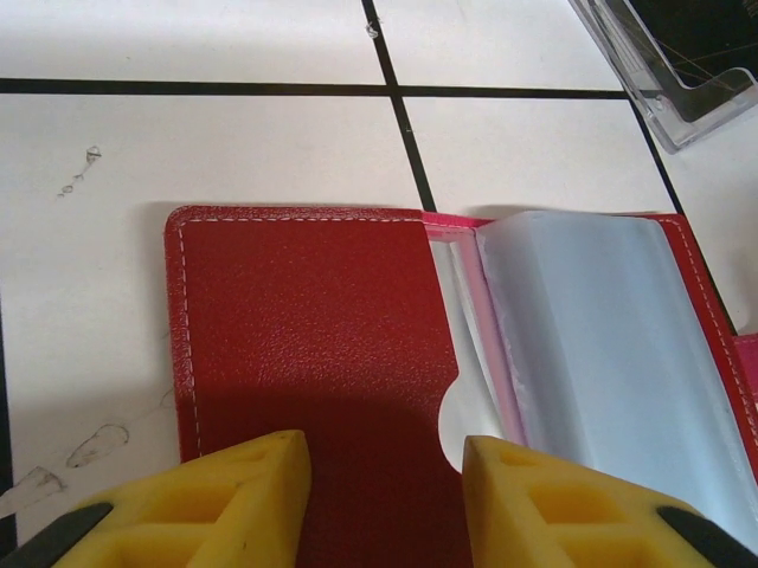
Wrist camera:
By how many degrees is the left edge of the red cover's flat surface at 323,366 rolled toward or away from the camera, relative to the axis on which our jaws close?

18° toward

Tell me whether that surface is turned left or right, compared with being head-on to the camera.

right

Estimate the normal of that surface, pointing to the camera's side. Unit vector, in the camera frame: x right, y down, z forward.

[0.31, -0.28, -0.91]

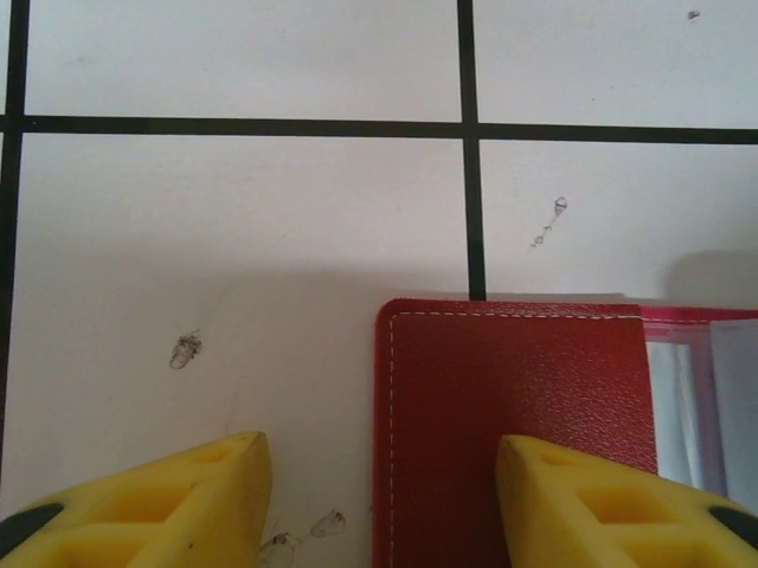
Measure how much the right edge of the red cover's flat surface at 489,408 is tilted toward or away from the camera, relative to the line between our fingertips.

2° away

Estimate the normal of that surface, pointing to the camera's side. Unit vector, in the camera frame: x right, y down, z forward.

[0.03, -0.15, -0.99]

